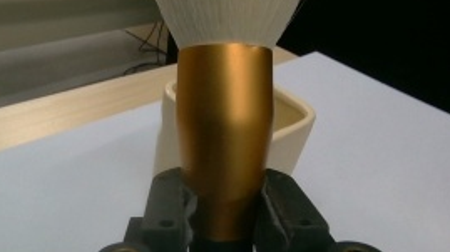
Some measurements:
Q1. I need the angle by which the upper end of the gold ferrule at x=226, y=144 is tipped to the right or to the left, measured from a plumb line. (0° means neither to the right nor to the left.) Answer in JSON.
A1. {"direction": "left", "degrees": 19}

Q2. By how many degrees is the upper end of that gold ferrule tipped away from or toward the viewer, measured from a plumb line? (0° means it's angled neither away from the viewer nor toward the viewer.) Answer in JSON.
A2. {"direction": "away", "degrees": 33}

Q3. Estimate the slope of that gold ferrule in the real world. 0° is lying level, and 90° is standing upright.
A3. 53°

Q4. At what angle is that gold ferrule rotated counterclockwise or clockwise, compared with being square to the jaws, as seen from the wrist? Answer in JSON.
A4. {"direction": "none", "degrees": 0}

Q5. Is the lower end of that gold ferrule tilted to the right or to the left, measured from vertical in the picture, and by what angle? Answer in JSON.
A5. {"direction": "none", "degrees": 0}

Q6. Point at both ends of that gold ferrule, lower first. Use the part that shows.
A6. x=226, y=241 and x=227, y=44

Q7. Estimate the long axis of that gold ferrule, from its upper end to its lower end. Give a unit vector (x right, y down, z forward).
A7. [0.00, 1.00, -0.03]

